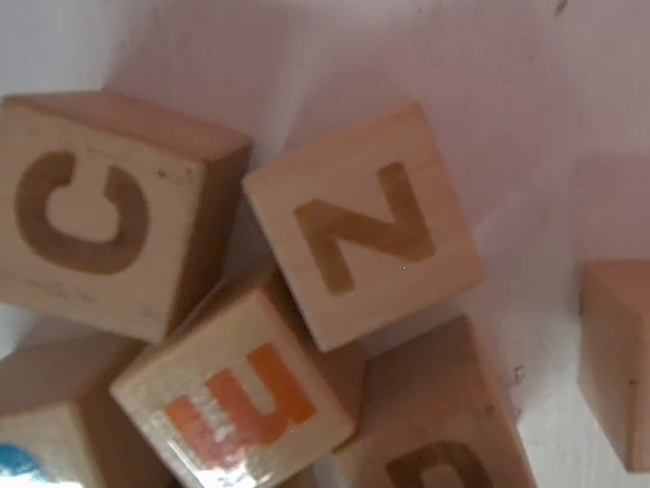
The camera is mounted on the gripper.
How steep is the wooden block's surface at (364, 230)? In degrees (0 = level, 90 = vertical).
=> 1 degree
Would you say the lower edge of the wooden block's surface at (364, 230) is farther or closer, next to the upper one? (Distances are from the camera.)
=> farther
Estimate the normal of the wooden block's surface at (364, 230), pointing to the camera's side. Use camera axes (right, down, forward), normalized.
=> (-0.14, 0.26, -0.96)
